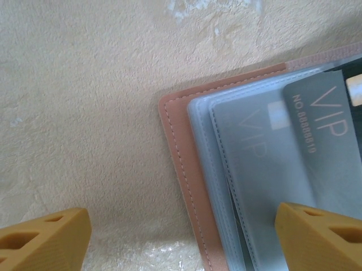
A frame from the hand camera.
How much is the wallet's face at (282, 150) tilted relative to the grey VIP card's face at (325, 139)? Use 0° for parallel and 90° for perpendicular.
2 degrees

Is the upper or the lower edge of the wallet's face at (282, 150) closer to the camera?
the upper edge

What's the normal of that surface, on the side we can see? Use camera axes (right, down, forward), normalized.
[0.03, 0.07, -1.00]

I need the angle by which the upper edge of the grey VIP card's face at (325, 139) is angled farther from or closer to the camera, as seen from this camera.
7 degrees closer to the camera

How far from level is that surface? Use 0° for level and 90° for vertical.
3 degrees

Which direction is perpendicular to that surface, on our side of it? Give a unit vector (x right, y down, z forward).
[0.00, 0.08, -1.00]

